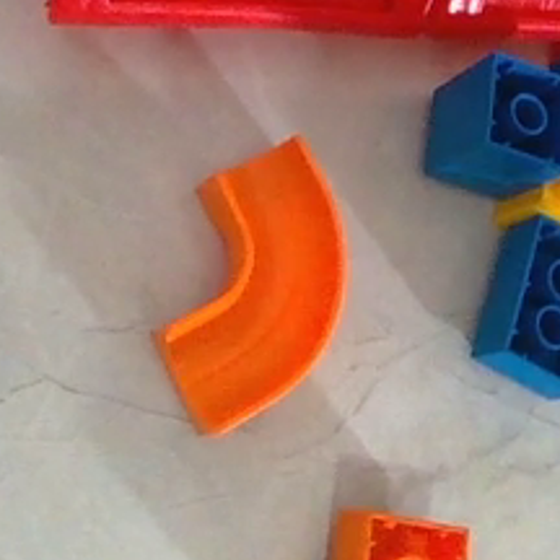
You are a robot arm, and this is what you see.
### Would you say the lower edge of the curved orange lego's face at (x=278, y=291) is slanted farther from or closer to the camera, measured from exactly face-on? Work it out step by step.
Normal (right, down, forward): (0.15, -0.17, -0.97)
Result: Closer

